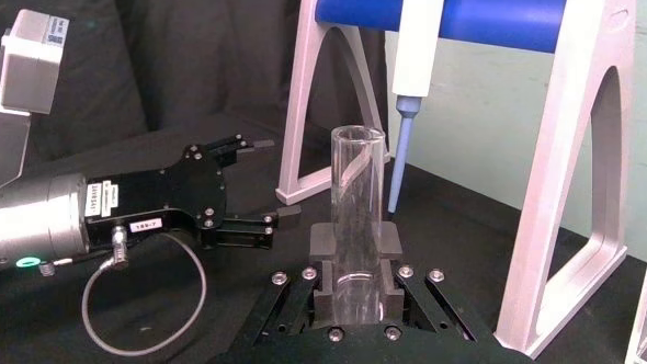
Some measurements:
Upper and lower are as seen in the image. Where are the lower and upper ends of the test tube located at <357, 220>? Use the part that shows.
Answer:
<355, 324> and <359, 126>
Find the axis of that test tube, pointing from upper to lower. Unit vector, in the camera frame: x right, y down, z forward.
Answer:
(0.00, 0.93, 0.36)
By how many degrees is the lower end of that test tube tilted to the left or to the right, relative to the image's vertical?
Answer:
1 deg left
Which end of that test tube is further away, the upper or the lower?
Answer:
Lower
